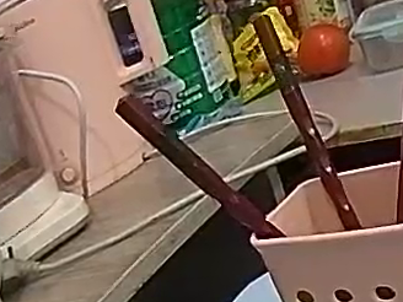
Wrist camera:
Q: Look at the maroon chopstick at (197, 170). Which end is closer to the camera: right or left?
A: Left.
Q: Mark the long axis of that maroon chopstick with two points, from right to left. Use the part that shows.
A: (278, 241) and (119, 99)
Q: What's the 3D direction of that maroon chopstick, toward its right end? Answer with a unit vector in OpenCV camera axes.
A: [0.74, 0.65, 0.20]
